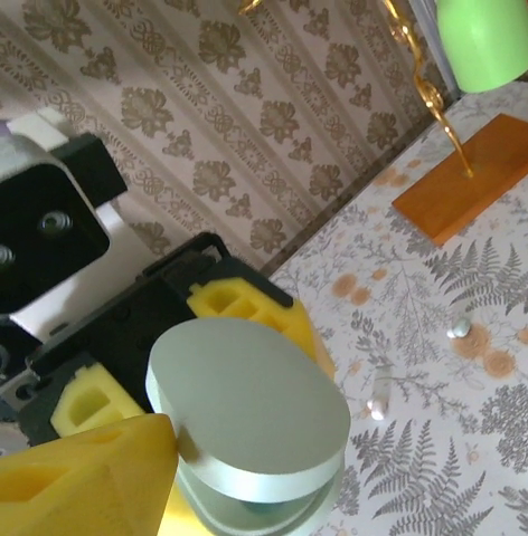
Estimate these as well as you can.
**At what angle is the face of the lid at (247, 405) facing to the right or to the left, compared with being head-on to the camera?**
to the right by 11 degrees

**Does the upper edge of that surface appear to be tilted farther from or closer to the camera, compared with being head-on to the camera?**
farther from the camera

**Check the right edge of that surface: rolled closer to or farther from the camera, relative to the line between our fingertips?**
farther from the camera

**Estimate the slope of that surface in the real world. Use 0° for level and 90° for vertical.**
50 degrees

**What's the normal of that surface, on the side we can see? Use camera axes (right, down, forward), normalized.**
x=0.19, y=-0.81, z=-0.55

